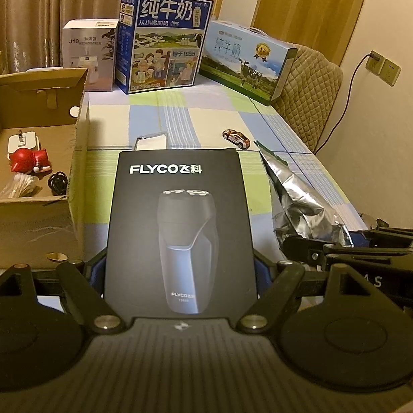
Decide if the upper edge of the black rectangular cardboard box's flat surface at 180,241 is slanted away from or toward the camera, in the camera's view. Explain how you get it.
Normal (right, down, forward): [0.11, -0.45, -0.89]
Result: away from the camera
